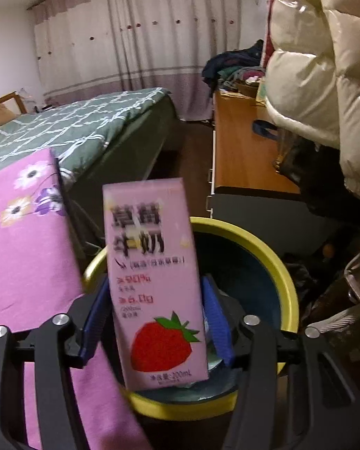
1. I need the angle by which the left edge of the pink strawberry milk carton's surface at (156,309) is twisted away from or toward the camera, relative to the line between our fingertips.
1 degree away from the camera.
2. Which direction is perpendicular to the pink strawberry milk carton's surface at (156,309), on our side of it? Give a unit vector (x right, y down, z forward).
x=0.10, y=-0.23, z=-0.97
